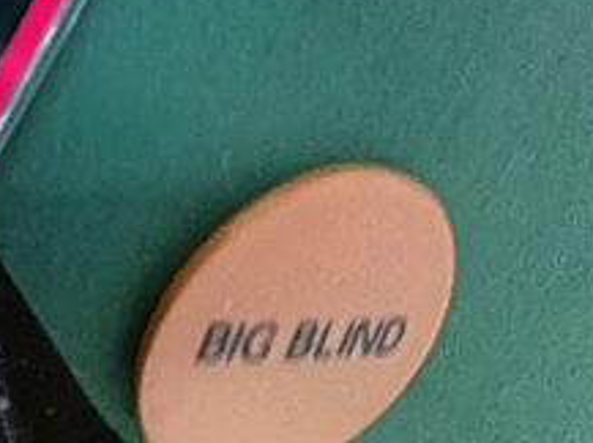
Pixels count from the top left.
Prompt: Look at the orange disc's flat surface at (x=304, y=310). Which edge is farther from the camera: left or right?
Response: the right edge

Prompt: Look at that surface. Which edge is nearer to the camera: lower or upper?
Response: the upper edge

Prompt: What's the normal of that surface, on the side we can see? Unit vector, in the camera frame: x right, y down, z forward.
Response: (0.54, 0.36, -0.76)

